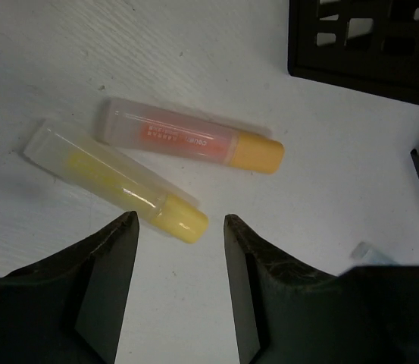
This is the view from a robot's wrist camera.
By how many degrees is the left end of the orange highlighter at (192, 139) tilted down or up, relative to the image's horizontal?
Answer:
up by 13°
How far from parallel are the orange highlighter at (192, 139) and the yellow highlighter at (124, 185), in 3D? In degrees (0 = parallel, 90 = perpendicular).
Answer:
23°
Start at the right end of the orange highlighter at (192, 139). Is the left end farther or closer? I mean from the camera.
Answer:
closer
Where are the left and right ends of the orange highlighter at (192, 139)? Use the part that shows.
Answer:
(101, 118) and (282, 160)
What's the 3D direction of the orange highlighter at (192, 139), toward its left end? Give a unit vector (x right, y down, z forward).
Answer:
(-0.85, -0.14, -0.50)
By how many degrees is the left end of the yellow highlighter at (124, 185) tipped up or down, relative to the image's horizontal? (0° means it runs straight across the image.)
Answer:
up by 31°
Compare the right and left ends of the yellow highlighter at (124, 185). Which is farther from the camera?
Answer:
right
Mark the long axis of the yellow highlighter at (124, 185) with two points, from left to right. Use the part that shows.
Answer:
(35, 132) and (203, 232)
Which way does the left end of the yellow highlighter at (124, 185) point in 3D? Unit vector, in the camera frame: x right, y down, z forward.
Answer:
(-0.69, -0.50, -0.53)
